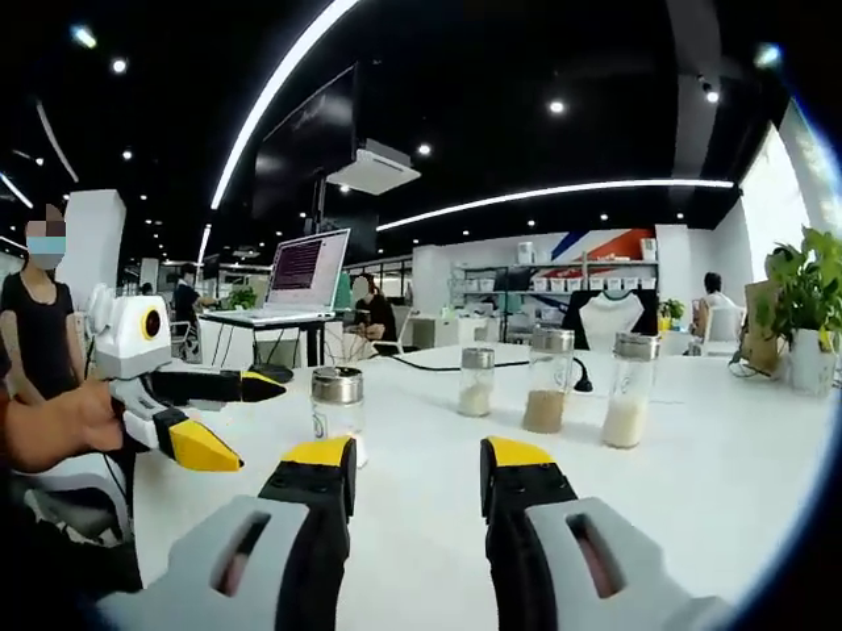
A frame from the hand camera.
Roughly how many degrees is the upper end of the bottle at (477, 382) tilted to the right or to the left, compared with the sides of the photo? 5° to the right.
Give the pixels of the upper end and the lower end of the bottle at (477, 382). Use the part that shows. (479, 347) and (473, 416)
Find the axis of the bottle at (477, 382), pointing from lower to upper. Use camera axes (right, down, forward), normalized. x=0.05, y=-1.00, z=0.01
